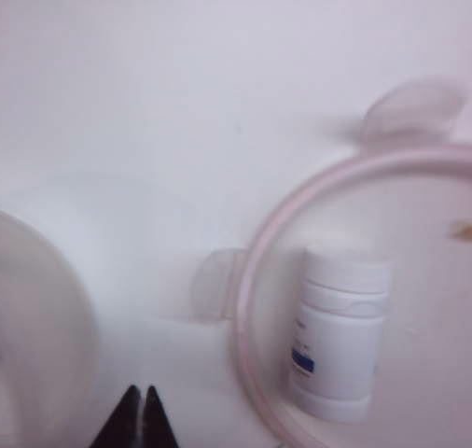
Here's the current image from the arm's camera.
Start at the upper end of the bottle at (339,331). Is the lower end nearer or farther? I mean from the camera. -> Farther.
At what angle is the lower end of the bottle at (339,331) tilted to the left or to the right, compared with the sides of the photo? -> 7° to the left.
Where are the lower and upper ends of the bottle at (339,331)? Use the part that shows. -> (328,420) and (349,248)
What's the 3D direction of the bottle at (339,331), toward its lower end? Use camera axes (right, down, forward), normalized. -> [-0.07, 0.98, 0.18]
